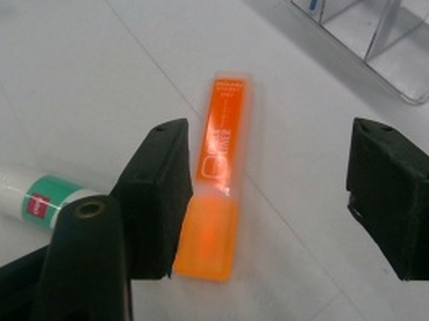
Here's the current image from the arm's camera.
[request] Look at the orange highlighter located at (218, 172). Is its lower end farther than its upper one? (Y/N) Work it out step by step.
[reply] Ends: lower (203, 278); upper (233, 73)
Axis, upper to lower (right, down, forward): [-0.14, 0.91, -0.39]
Result: N
